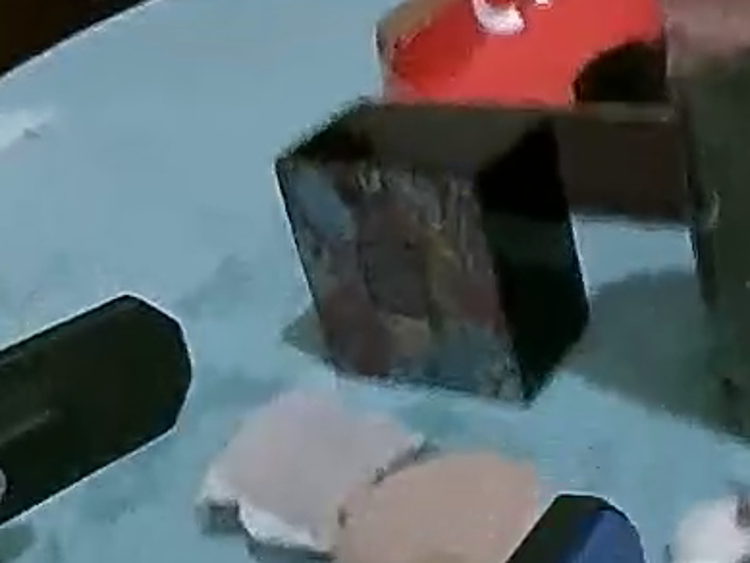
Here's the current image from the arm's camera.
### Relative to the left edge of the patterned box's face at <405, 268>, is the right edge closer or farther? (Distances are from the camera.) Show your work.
Normal (right, down, forward): x=-0.57, y=0.50, z=-0.66
Result: Closer.

